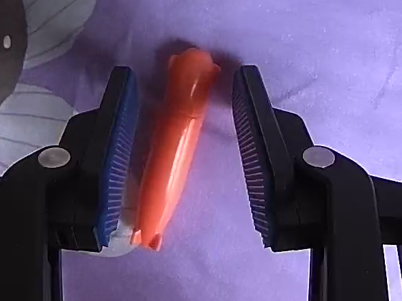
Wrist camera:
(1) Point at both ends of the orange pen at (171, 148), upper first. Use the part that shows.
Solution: (196, 47) and (145, 248)
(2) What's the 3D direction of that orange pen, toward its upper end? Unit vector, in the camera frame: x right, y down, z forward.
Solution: (0.24, -0.94, -0.26)
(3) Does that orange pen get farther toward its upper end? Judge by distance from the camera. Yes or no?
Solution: no
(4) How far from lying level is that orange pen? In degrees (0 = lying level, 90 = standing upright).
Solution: 3 degrees
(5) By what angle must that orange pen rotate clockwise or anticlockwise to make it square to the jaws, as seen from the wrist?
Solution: turn it anticlockwise by 15 degrees
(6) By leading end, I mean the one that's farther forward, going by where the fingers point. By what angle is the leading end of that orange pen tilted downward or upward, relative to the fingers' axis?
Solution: upward by 67 degrees
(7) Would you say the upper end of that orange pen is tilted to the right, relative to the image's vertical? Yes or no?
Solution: yes
